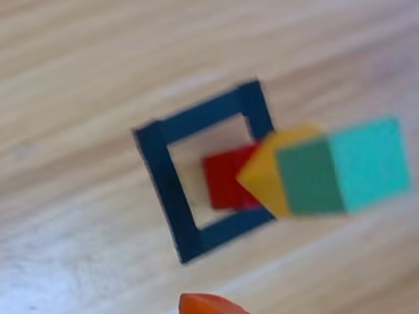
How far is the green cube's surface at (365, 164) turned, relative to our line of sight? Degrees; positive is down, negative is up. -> -3
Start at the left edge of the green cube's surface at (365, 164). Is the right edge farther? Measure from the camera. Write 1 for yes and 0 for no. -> 1
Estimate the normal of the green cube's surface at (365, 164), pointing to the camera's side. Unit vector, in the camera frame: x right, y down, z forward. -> x=0.43, y=-0.08, z=-0.90
